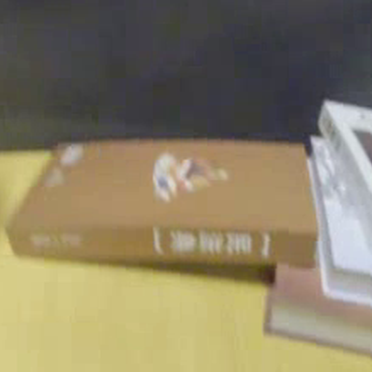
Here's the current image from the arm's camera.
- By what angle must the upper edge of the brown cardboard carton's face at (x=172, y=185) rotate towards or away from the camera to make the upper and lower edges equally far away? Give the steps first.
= Normal (right, down, forward): x=-0.04, y=-0.86, z=-0.50
Result: turn it 60 degrees towards the camera
